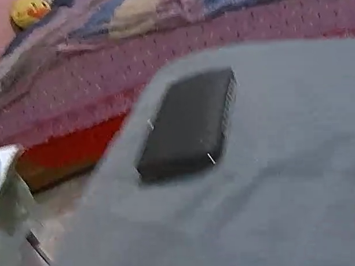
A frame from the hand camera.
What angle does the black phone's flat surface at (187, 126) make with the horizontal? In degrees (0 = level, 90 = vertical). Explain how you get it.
Normal (right, down, forward): [-0.36, -0.78, -0.52]
Up: [-0.37, -0.79, -0.49]
Result: 2°
